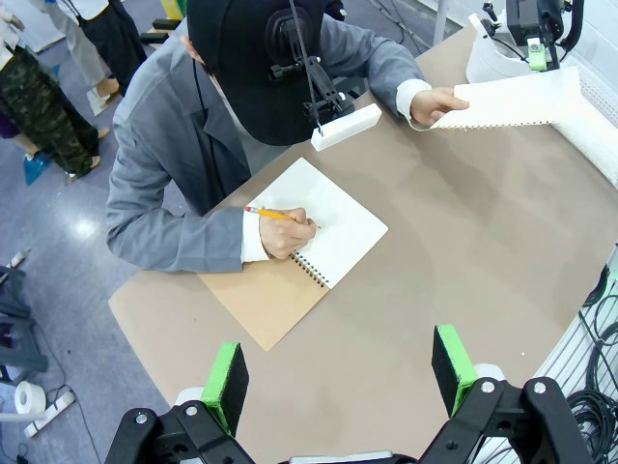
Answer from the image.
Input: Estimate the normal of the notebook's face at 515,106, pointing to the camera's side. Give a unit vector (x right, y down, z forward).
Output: [-0.68, -0.50, -0.54]
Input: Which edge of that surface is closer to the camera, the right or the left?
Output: Right
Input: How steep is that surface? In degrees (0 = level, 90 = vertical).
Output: 42°
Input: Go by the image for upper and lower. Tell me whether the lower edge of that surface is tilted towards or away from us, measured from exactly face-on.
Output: Towards
